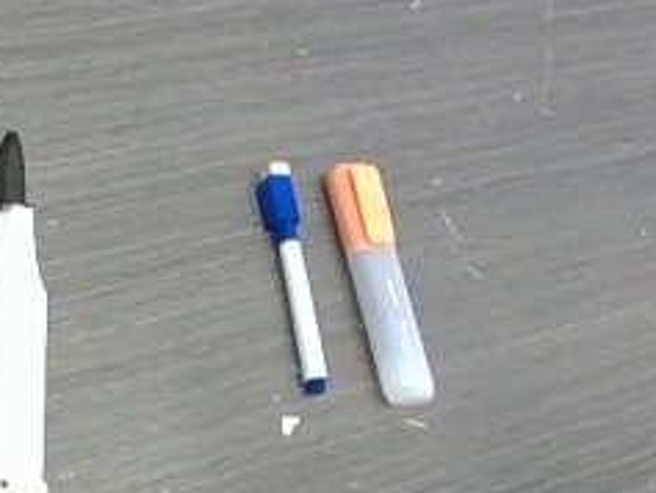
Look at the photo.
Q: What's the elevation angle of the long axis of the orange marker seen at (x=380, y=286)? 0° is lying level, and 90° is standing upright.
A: 2°
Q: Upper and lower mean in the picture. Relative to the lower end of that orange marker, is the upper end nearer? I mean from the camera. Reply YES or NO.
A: NO
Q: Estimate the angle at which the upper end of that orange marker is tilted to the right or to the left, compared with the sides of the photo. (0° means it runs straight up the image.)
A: left by 15°
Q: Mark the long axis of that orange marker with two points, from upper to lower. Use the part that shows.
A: (x=346, y=163) and (x=413, y=406)
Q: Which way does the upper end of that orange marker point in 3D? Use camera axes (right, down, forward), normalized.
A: x=-0.26, y=-0.88, z=0.41
